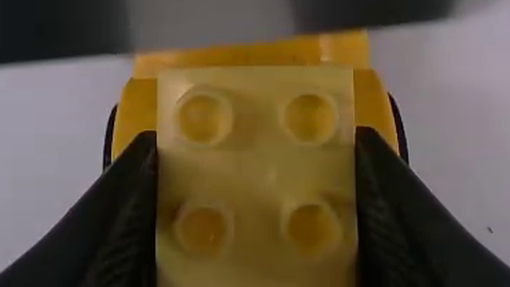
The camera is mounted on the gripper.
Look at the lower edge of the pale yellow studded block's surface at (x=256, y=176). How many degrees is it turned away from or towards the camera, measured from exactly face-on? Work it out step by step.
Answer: Normal (right, down, forward): x=0.02, y=0.09, z=-1.00
Result: 8° away
